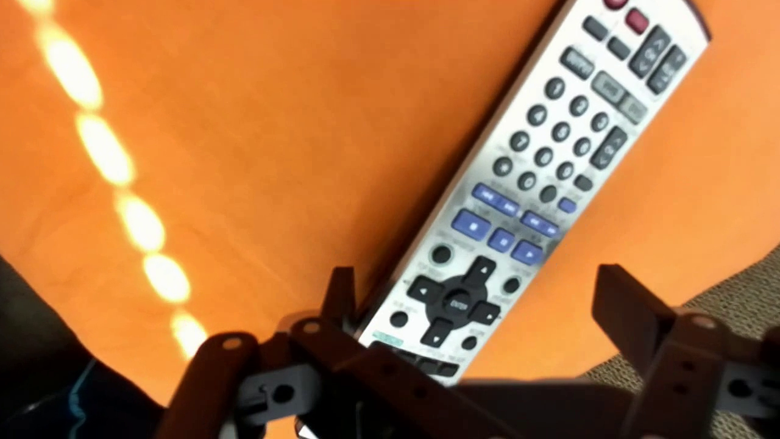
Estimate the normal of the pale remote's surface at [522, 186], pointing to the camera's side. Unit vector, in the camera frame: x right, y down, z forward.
[0.24, 0.42, -0.87]

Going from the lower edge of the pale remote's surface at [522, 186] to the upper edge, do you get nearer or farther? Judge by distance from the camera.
nearer

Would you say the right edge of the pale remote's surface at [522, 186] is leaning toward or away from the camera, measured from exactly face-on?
away

